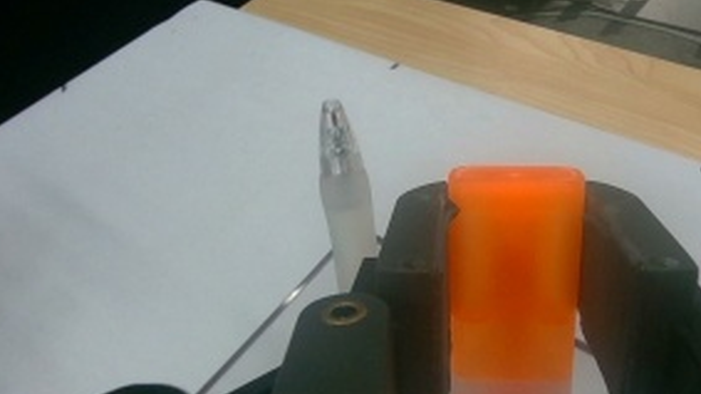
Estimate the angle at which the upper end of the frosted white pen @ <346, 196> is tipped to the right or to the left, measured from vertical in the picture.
8 degrees left
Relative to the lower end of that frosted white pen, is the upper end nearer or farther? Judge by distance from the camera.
nearer
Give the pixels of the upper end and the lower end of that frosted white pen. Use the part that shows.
<332, 99> and <360, 289>
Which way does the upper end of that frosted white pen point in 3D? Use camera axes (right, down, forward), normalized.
x=-0.13, y=-0.96, z=-0.24
